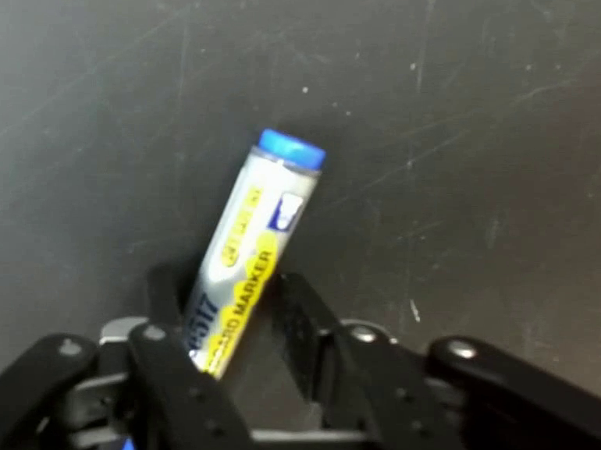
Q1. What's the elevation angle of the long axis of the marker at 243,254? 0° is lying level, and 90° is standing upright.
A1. 3 degrees

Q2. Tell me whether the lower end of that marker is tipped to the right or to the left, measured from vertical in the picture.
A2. to the left

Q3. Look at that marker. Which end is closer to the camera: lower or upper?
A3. the upper end

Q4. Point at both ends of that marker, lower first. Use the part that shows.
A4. 193,367 and 295,137

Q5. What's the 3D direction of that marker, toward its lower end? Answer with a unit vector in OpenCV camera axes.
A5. [-0.40, 0.91, 0.12]

